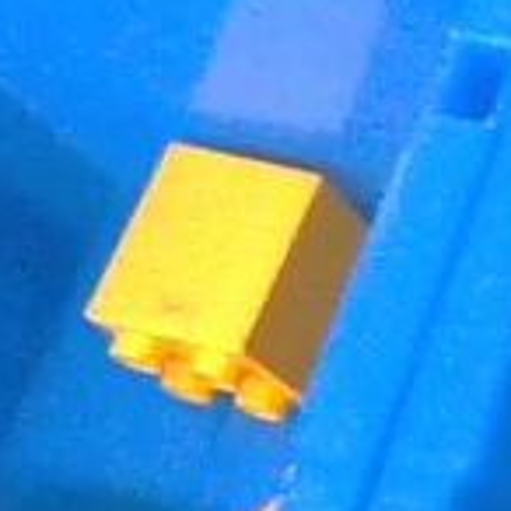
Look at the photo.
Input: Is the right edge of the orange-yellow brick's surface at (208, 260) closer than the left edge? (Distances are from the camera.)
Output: Yes
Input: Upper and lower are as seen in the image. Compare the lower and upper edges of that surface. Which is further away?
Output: The upper edge
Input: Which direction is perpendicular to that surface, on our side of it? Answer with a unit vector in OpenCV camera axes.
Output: (-0.42, -0.42, -0.80)
